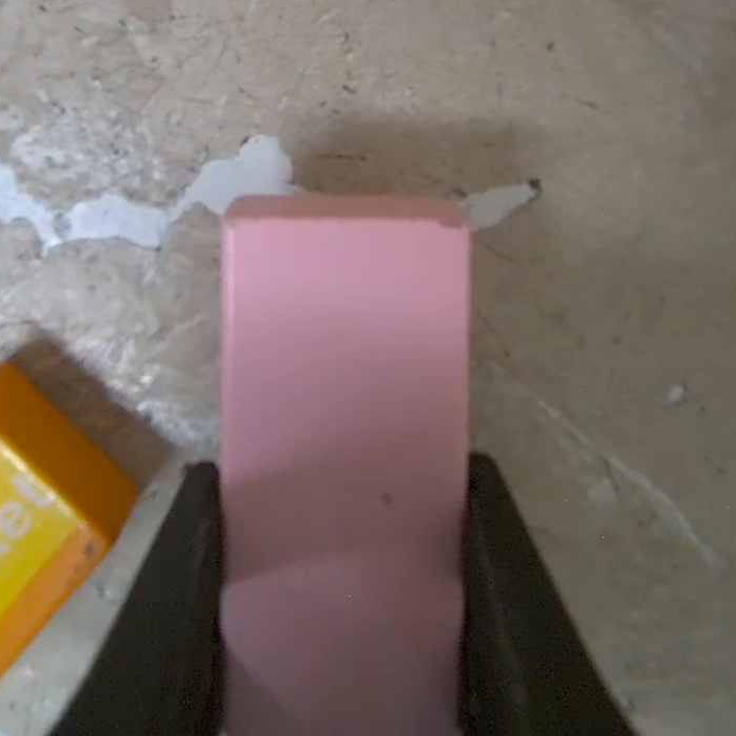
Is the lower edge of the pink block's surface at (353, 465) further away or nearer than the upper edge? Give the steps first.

Normal (right, down, forward): (0.04, 0.31, -0.95)
Result: Further away.

